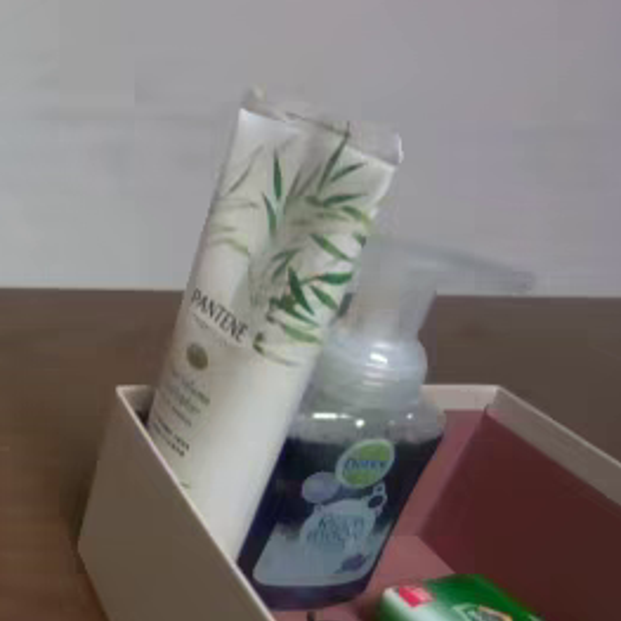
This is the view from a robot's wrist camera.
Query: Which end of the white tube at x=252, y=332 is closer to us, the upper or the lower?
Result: upper
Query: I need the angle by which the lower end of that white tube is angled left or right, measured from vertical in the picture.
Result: 19 degrees left
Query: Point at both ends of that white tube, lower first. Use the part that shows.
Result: x=180, y=537 and x=330, y=105
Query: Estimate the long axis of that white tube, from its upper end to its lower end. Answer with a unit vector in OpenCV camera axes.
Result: (-0.30, 0.92, 0.25)
